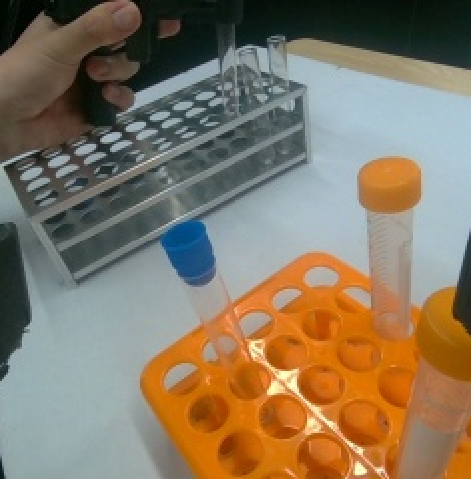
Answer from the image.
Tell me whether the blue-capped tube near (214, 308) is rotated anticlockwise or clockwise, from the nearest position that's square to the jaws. anticlockwise
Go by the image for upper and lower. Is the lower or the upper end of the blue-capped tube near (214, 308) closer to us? the upper end
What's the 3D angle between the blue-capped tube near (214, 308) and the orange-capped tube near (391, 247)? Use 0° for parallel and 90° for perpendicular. 2°
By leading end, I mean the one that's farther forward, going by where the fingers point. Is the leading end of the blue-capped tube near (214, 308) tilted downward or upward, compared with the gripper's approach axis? downward
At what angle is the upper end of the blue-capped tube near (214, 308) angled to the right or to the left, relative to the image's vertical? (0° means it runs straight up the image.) 23° to the left
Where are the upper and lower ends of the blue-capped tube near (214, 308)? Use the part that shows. (178, 223) and (252, 398)
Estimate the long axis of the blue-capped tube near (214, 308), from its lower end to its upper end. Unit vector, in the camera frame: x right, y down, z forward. x=-0.23, y=-0.72, z=-0.66
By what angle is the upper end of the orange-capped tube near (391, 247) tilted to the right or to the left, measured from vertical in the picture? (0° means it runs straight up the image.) 1° to the left
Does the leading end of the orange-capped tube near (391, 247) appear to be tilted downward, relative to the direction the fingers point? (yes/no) yes
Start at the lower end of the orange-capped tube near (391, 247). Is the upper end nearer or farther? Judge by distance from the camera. nearer
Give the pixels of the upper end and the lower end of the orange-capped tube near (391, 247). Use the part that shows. (390, 156) and (392, 339)
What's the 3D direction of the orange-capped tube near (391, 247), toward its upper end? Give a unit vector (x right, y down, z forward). x=-0.23, y=-0.74, z=-0.63
